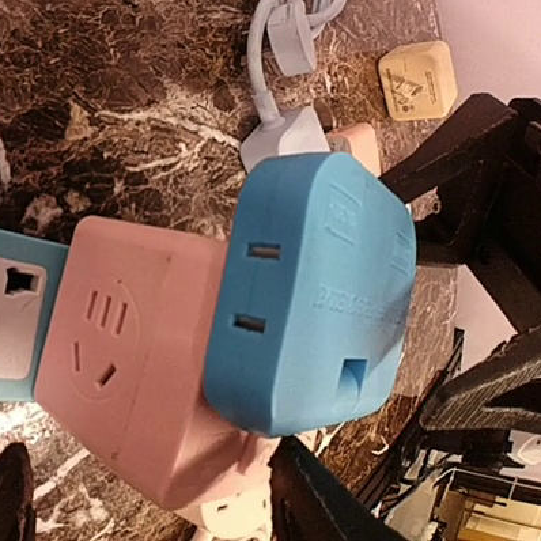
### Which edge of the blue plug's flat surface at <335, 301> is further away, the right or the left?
The right edge

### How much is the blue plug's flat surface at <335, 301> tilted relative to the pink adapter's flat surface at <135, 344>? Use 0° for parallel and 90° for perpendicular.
88°

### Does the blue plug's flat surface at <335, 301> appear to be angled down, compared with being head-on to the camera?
Yes

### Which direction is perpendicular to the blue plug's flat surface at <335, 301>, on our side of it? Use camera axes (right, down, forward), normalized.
(0.80, 0.11, -0.58)

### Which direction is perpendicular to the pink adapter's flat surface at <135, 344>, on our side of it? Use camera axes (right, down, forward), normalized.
(-0.53, -0.19, -0.82)

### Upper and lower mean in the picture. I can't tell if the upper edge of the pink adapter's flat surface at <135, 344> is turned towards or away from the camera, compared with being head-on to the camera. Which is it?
Away from the camera

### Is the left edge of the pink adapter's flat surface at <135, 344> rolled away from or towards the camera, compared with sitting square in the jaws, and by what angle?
46° away from the camera

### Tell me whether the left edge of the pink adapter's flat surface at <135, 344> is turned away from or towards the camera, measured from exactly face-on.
Away from the camera

